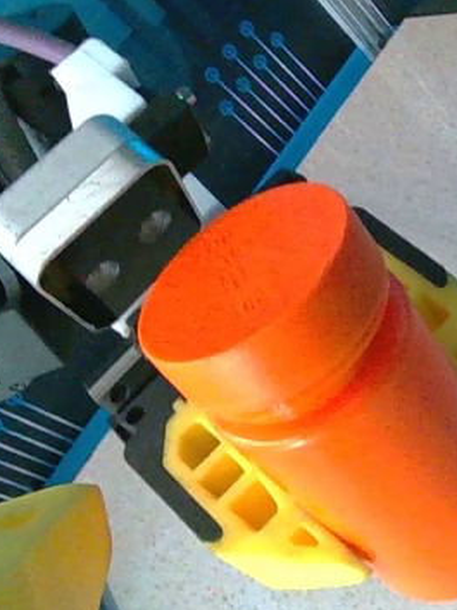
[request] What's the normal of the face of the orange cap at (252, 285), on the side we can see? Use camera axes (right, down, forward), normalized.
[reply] [-0.53, -0.68, -0.51]
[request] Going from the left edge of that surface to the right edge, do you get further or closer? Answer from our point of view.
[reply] Closer
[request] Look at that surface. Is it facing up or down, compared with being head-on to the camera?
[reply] Up
